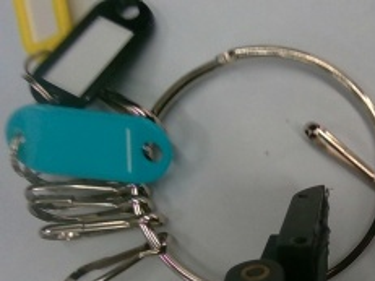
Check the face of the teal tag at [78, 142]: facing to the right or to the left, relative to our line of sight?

to the left

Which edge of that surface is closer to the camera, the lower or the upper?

the upper edge

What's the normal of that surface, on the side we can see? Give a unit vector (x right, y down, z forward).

x=-0.32, y=0.12, z=-0.94

